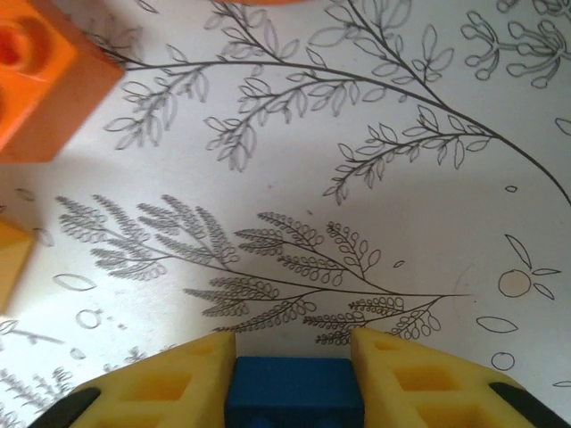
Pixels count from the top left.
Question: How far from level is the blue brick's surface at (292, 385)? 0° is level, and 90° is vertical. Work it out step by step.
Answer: Normal (right, down, forward): [0.02, -0.98, -0.19]
Up: [-0.04, 0.16, -0.99]
Result: 88°

